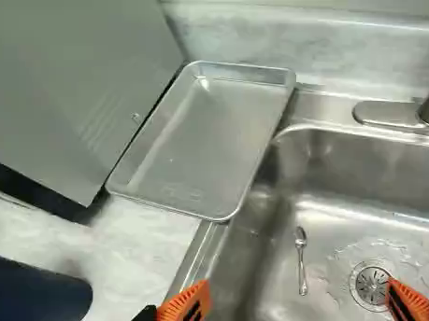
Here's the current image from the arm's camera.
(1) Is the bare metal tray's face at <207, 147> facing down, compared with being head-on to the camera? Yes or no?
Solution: No.
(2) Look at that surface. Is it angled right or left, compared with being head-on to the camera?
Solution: Left.
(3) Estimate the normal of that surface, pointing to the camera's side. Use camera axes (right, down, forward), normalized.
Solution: x=-0.39, y=-0.61, z=-0.69
